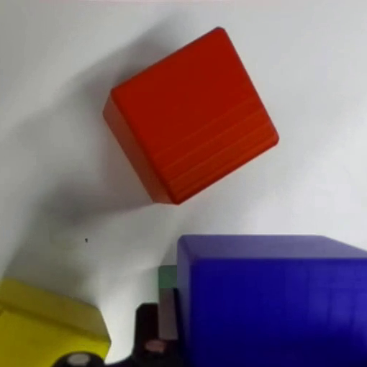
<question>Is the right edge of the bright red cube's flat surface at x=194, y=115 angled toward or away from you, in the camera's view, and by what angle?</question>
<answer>15 degrees away from me</answer>
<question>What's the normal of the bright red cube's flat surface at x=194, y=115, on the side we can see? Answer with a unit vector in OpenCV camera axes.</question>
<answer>x=0.24, y=-0.01, z=-0.97</answer>
